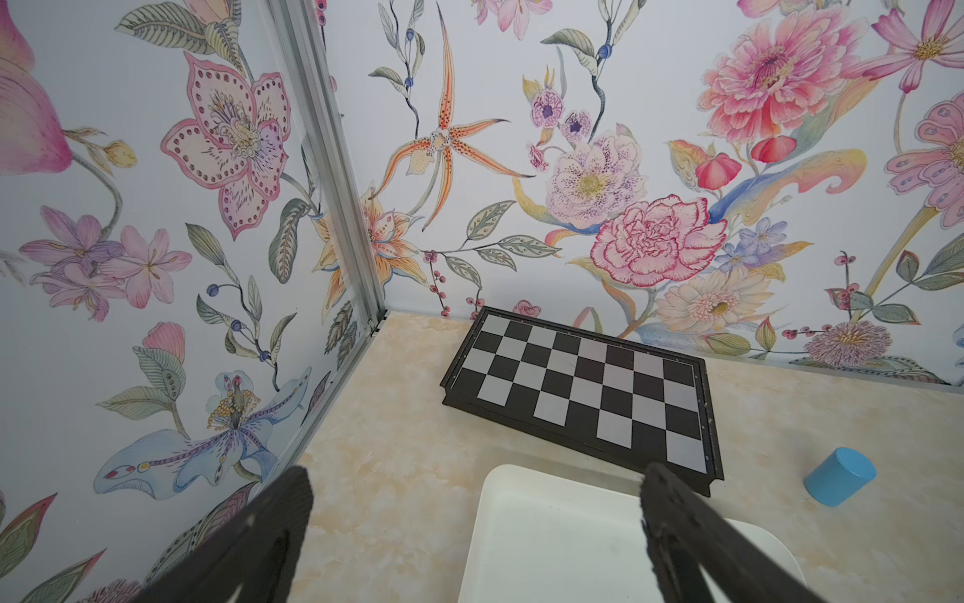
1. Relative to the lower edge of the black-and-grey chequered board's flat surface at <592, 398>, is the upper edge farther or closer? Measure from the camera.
farther
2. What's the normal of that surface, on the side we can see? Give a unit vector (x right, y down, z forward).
(-0.02, -0.78, -0.63)
